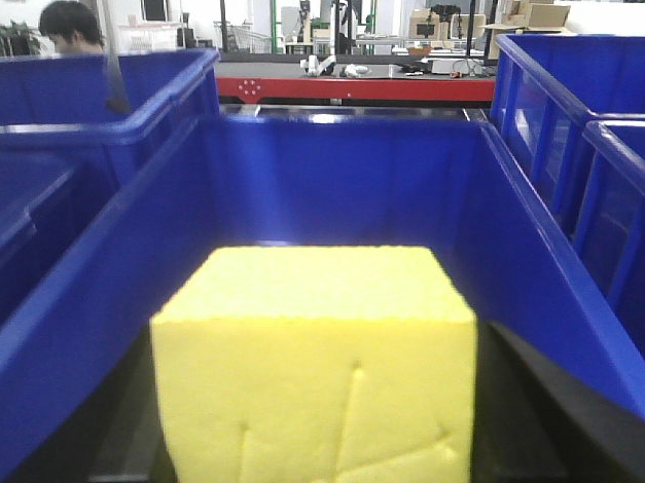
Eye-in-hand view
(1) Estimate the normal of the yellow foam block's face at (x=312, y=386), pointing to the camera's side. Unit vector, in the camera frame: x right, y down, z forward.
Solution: (0.04, 0.35, -0.94)
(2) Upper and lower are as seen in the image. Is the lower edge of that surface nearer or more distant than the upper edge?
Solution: More distant
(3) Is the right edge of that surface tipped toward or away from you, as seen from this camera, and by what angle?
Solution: 1 deg away
